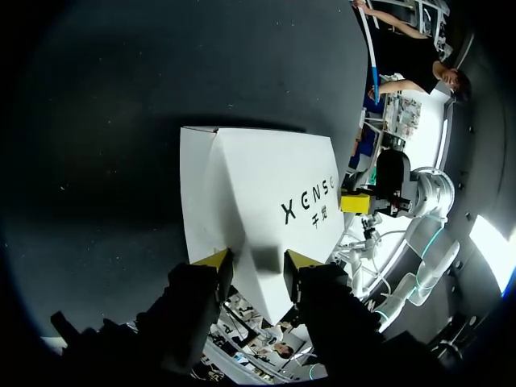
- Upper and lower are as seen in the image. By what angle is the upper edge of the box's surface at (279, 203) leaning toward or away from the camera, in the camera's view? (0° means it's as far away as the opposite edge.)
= 1° away from the camera
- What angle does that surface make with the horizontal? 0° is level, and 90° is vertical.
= 26°
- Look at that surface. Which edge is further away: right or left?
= the right edge
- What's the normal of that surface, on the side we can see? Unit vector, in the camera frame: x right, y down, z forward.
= x=0.72, y=-0.04, z=-0.69
